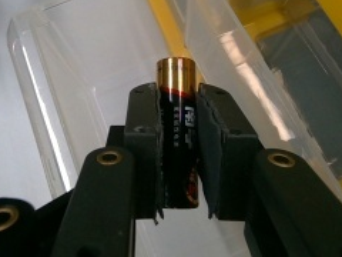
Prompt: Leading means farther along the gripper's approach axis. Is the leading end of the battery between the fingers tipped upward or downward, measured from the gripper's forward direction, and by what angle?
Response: 59° up

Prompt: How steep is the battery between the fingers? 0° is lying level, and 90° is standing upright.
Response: 8°

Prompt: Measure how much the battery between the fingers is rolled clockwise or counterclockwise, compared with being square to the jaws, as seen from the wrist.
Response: 1° CCW

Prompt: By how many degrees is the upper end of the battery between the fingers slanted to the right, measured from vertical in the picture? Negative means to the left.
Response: -2

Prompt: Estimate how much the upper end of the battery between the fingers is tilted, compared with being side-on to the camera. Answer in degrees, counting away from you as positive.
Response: 5

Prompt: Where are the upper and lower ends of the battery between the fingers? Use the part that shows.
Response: (176, 57) and (182, 208)

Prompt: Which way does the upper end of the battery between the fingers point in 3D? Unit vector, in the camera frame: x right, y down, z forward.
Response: (-0.03, -1.00, 0.09)

